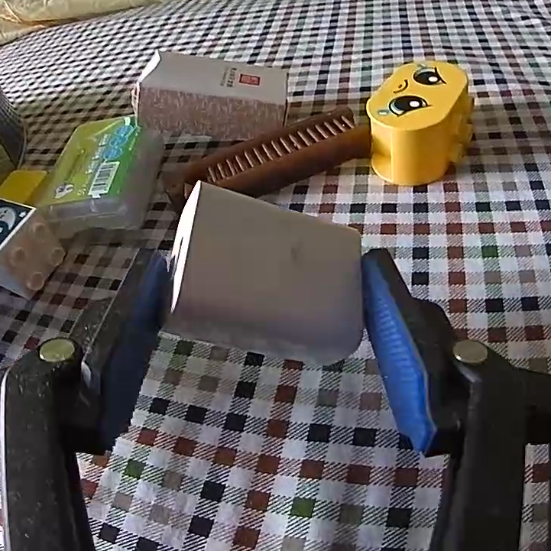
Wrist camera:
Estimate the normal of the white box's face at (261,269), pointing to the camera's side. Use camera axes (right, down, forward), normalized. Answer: x=0.36, y=-0.29, z=-0.89
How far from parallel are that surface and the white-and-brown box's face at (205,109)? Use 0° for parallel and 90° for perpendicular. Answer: 62°
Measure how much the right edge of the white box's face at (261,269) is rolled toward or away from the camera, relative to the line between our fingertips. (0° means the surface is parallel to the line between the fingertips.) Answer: 19° away from the camera
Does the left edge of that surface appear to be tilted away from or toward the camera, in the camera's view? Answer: toward the camera
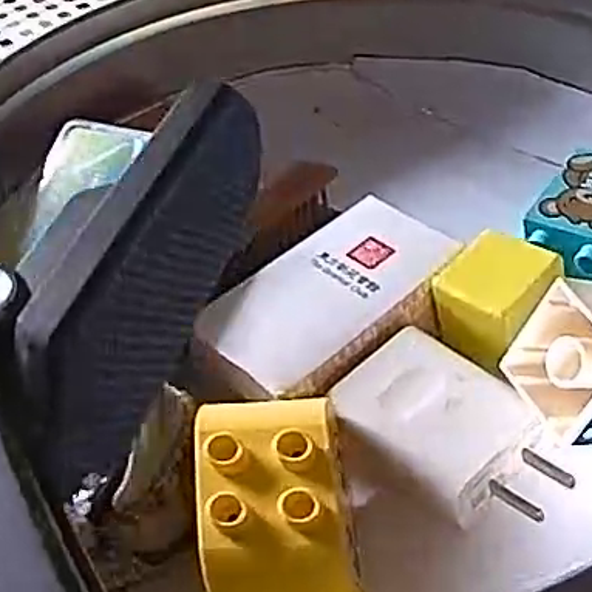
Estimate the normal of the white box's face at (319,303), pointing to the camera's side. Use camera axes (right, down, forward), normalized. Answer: x=-0.18, y=-0.68, z=-0.72
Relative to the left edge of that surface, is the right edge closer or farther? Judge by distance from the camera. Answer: closer
